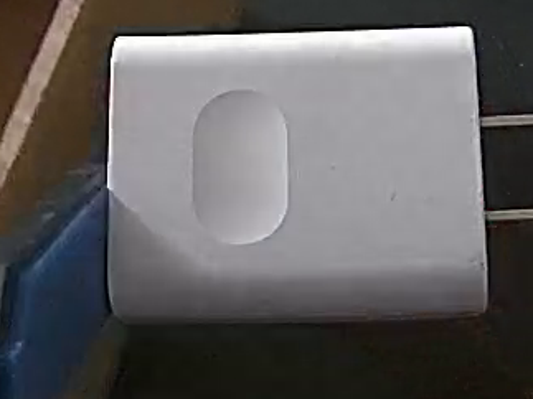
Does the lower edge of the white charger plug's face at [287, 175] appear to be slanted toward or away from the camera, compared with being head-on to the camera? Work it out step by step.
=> Normal (right, down, forward): x=-0.06, y=-0.27, z=-0.96
Result: Toward
